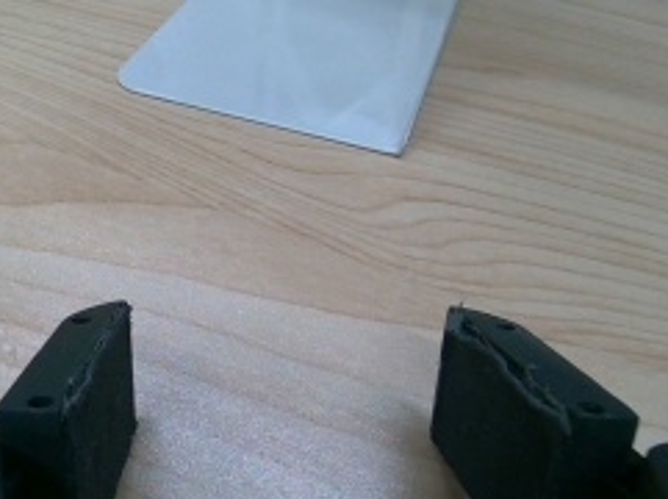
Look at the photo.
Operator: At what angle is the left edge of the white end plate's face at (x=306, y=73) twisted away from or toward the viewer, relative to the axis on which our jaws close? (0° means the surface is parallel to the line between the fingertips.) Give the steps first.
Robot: Normal (right, down, forward): [0.12, -0.69, -0.72]
Line between the fingertips: [0.99, 0.02, 0.16]
Result: 0 deg
